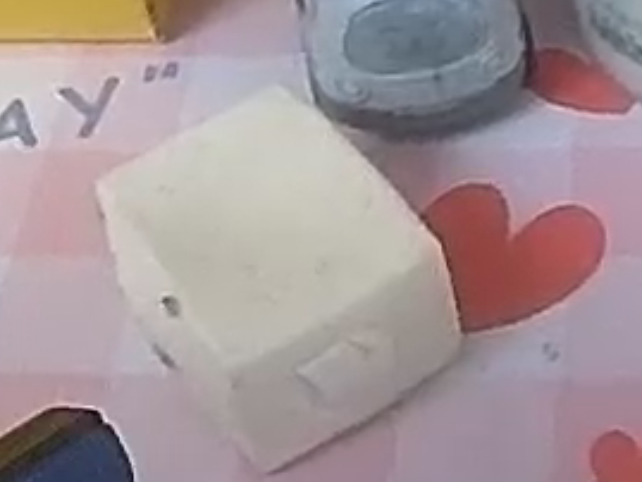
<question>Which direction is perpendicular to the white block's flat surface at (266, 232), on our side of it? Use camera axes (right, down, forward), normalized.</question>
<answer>(-0.18, -0.63, -0.76)</answer>
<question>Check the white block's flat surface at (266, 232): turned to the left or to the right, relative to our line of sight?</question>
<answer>Left</answer>
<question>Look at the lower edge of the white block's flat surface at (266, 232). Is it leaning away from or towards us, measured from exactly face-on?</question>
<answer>Towards</answer>
